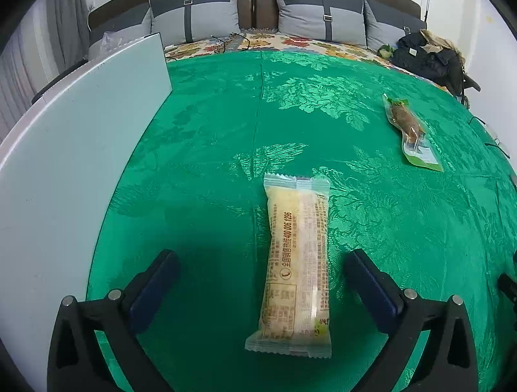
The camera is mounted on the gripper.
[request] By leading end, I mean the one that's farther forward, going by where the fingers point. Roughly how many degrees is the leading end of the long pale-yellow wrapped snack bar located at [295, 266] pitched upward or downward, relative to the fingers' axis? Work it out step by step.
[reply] Ends: upper [298, 173]; lower [286, 357]
Axis, lower to upper (right, down, forward): [0.13, -0.81, 0.57]
Fingers: [0.00, -0.27, 0.96]
Result: 39° up
